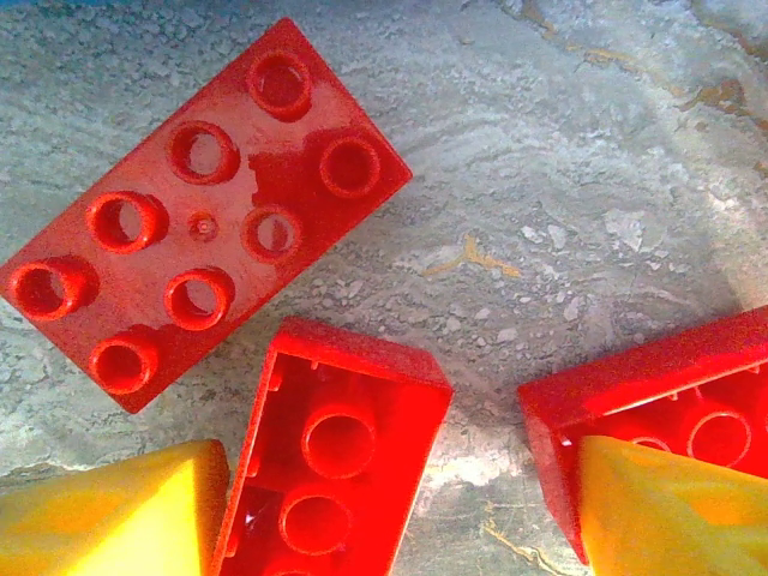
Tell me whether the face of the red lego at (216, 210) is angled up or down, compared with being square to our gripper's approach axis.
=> up
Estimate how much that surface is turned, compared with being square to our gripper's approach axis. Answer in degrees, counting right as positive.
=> 7
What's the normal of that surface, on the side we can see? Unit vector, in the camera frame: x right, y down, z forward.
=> [0.10, 0.19, -0.98]
